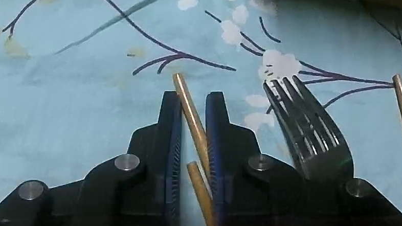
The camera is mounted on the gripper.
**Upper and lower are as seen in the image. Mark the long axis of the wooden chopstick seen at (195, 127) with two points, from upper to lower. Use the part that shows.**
(177, 72) and (212, 180)

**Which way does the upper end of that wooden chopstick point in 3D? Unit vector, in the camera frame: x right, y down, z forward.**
(-0.30, -0.94, 0.14)

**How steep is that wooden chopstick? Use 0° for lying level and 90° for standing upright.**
1°

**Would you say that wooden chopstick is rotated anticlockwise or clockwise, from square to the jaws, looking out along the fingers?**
anticlockwise

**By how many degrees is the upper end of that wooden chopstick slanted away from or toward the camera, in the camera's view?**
away from the camera by 6°

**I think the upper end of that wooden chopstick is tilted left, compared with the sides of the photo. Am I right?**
yes

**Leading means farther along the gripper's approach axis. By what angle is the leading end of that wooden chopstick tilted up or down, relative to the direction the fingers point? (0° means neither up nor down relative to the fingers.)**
up by 49°

